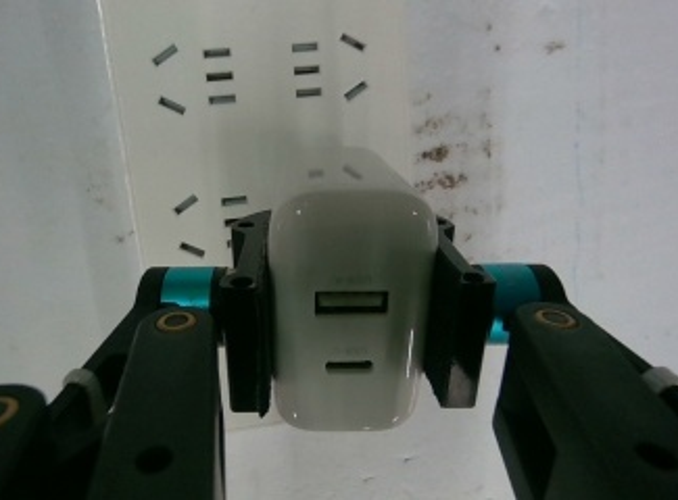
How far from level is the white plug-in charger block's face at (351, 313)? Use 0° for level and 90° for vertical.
10 deg

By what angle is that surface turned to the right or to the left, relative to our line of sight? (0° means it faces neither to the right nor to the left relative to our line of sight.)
9 deg to the right

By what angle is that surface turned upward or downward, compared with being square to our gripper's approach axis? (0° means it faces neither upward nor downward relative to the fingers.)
1 deg downward

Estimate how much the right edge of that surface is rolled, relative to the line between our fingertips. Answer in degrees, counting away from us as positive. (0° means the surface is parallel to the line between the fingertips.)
1

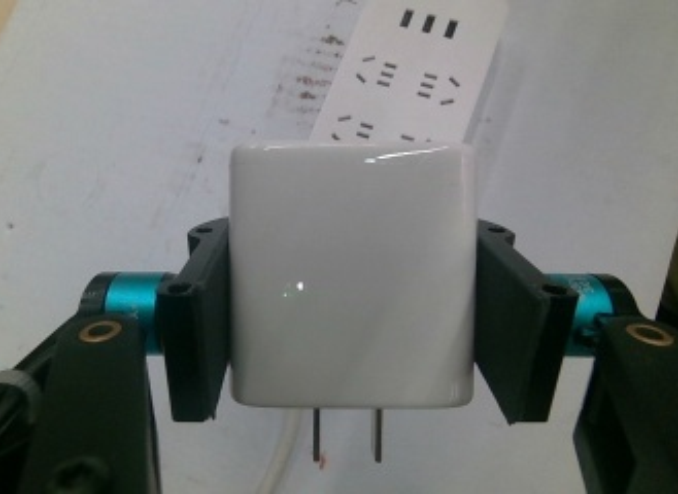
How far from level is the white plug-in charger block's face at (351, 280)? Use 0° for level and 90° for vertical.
16 deg

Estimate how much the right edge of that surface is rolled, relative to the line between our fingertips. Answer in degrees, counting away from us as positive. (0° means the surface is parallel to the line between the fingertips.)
-3

